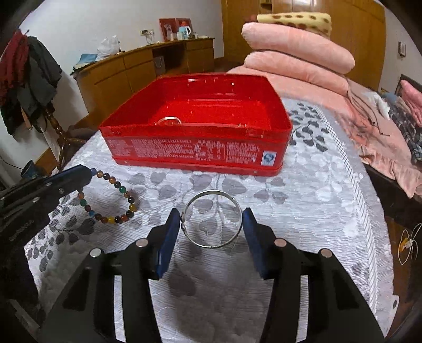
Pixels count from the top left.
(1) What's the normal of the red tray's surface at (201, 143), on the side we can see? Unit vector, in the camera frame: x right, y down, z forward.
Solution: [-0.15, 0.73, -0.67]
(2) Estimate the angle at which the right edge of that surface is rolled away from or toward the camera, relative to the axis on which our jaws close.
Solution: Toward by 9 degrees
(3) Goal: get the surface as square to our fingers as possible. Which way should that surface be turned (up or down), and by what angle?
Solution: Turn it up by 33 degrees
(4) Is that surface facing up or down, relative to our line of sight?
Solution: Down
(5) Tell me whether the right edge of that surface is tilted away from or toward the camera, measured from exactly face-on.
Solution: Toward
